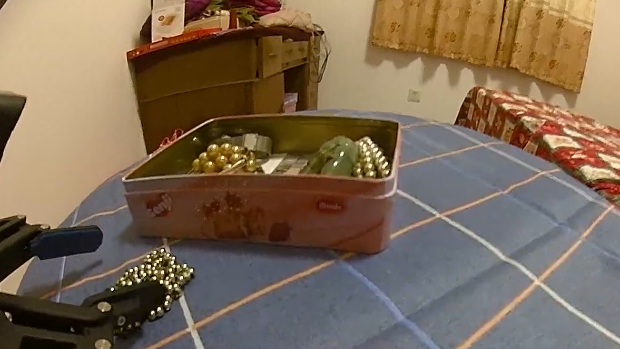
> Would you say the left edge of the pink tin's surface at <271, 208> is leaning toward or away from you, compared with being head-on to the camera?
away
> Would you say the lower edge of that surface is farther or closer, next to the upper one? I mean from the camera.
farther
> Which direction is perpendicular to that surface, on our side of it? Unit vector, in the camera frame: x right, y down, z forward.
[-0.25, 0.34, -0.90]
